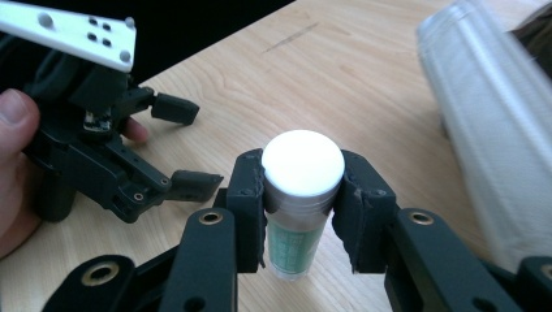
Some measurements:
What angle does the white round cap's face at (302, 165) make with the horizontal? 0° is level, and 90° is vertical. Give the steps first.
Normal (right, down, forward): [-0.05, -0.63, -0.78]
Up: [-0.16, -0.61, -0.78]
Result: 7°
